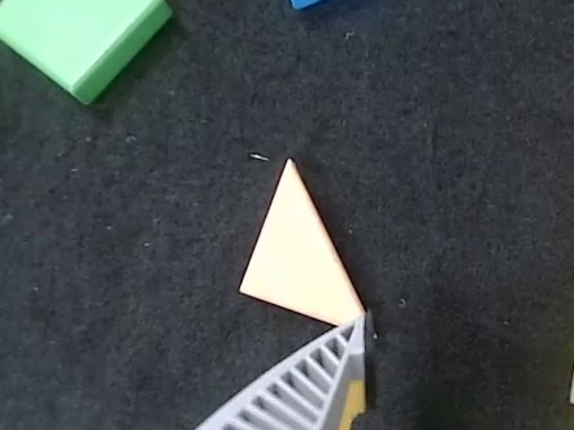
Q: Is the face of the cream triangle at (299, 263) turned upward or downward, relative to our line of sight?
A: upward
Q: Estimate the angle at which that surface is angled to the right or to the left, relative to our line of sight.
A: to the left by 11°
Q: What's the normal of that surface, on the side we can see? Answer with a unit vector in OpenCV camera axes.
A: (-0.21, -0.23, -0.95)
